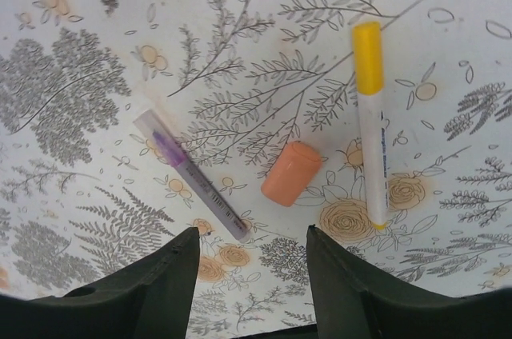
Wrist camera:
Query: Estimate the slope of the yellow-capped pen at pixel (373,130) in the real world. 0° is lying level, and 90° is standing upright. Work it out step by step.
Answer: Ends: lower (378,229); upper (366,23)
Axis, upper to lower (right, down, forward): [0.26, 0.83, 0.49]
Up: [-0.24, 0.56, -0.79]
Result: 1 degree
